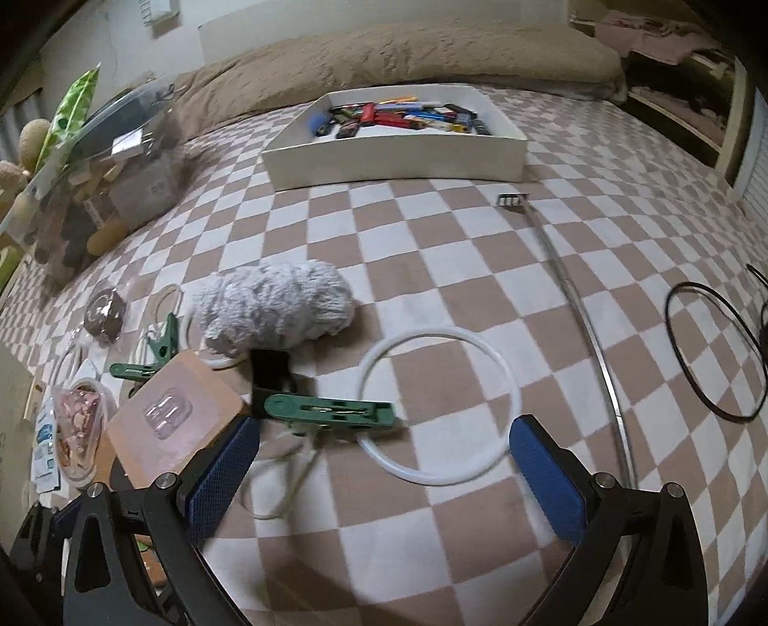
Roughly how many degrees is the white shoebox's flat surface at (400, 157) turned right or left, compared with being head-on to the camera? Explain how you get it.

Normal (right, down, forward): (-0.08, 0.79, -0.61)
Result: 2 degrees left.

